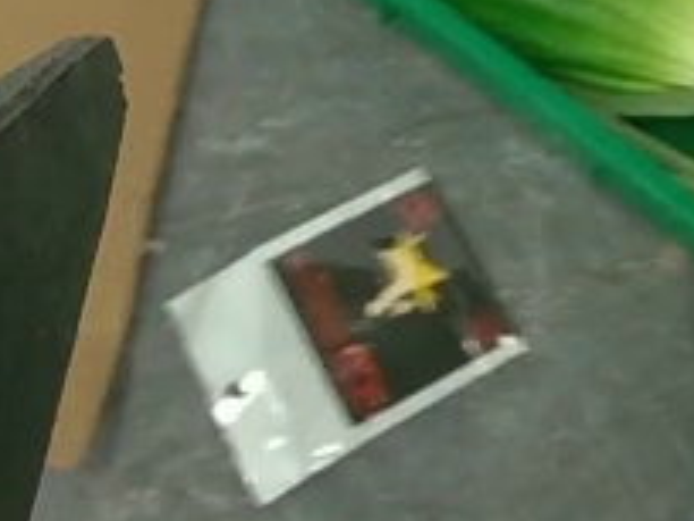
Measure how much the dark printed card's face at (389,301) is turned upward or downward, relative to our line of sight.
Up by 17 degrees
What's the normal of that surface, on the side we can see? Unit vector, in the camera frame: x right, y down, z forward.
x=-0.02, y=-0.31, z=-0.95
